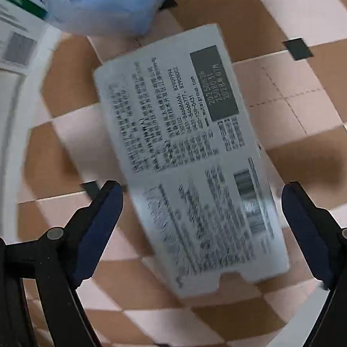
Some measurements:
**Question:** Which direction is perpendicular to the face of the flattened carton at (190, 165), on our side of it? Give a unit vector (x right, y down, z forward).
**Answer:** x=-0.16, y=0.26, z=-0.95

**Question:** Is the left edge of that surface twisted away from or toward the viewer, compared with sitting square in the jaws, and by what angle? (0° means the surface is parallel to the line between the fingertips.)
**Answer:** 3 deg away.

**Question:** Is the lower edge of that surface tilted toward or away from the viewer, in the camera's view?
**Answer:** Away.

